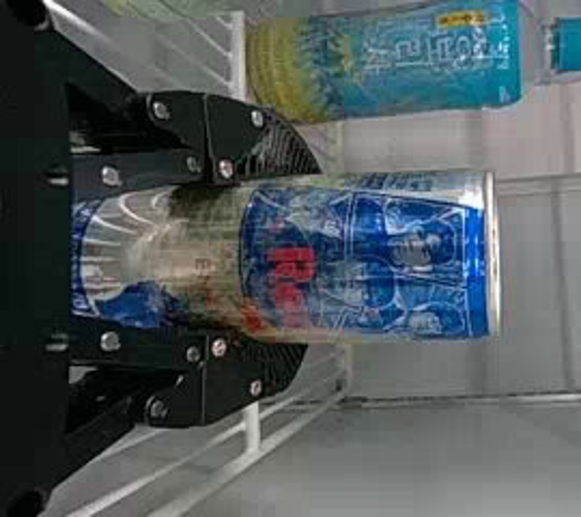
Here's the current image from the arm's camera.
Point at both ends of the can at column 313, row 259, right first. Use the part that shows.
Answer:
column 500, row 256 and column 73, row 263
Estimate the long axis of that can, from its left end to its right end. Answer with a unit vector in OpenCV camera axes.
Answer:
[0.89, -0.02, -0.45]
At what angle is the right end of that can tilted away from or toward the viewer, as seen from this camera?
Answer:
Toward by 28 deg
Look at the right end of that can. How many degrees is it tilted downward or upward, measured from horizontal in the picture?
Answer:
Up by 1 deg
